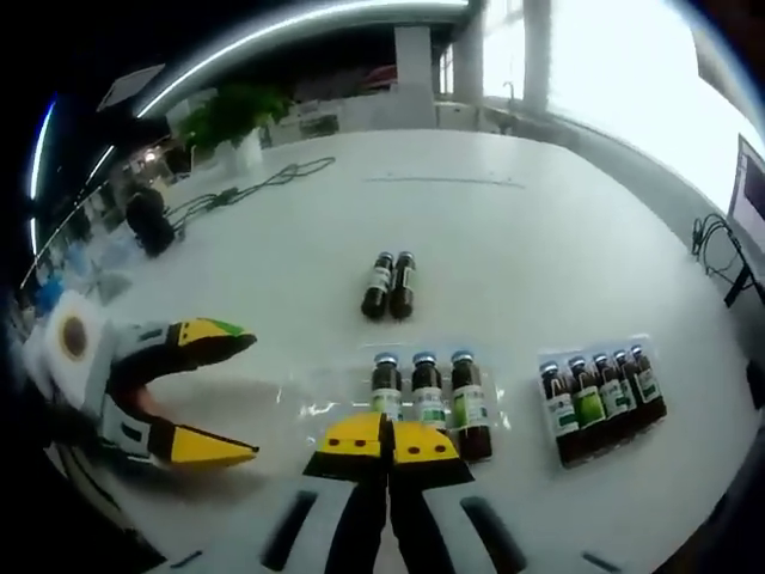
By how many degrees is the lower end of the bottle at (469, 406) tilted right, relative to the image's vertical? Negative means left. 7
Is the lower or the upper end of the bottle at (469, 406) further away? upper
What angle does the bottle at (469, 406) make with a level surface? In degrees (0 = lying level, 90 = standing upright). 3 degrees
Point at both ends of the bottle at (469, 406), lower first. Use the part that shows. (474, 461) and (461, 350)
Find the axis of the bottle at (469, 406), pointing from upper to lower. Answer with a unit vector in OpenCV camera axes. x=-0.07, y=0.65, z=-0.75
